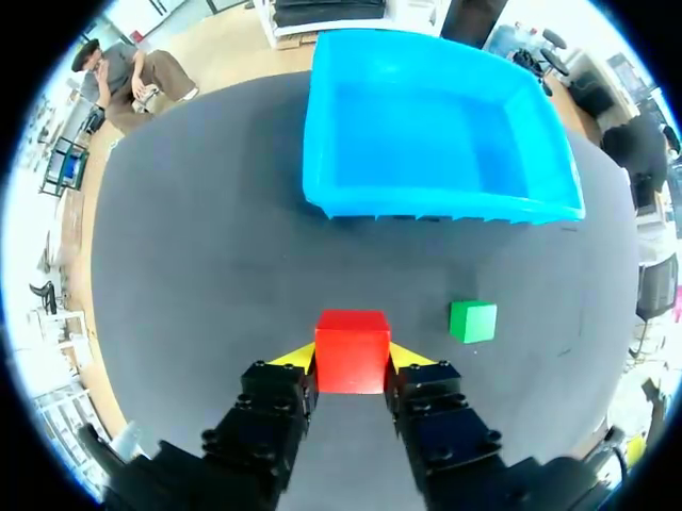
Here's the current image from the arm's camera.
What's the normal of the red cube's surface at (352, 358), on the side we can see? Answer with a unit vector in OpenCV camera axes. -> (-0.07, -0.02, -1.00)
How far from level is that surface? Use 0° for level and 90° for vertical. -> 3°.
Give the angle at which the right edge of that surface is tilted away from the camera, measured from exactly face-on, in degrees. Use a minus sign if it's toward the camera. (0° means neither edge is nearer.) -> -1
